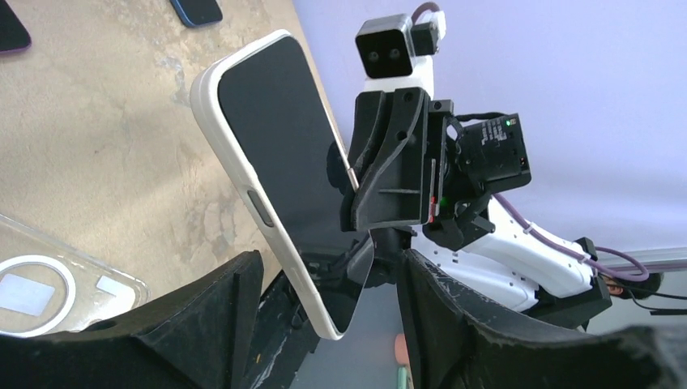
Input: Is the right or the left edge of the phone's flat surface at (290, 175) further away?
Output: The right edge
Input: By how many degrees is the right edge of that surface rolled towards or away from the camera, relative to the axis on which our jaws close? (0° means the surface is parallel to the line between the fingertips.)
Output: Away from the camera by 64°
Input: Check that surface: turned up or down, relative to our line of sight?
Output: Up
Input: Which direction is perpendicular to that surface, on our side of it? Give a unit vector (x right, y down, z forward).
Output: [0.90, -0.09, -0.44]
